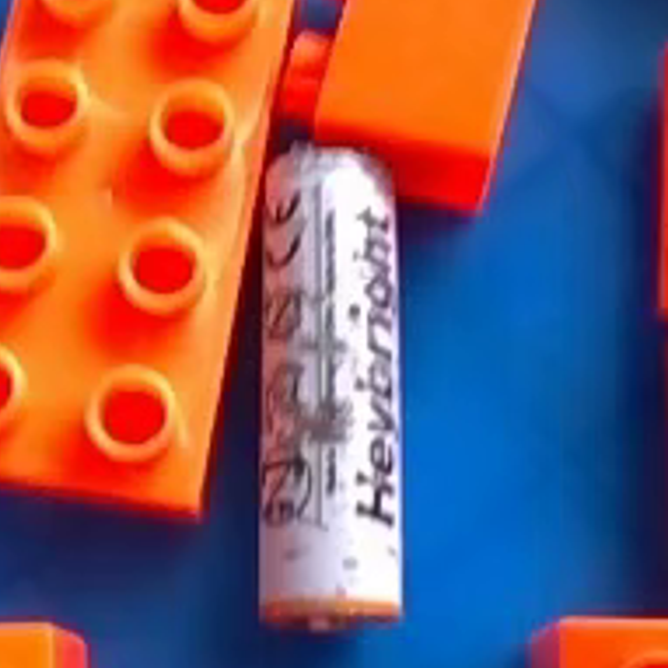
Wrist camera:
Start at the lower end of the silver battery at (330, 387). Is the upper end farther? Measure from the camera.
yes
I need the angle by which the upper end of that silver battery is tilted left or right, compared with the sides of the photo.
right by 1 deg
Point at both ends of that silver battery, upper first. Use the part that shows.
(334, 148) and (324, 627)
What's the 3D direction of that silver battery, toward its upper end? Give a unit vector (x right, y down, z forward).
(0.02, -0.95, 0.31)
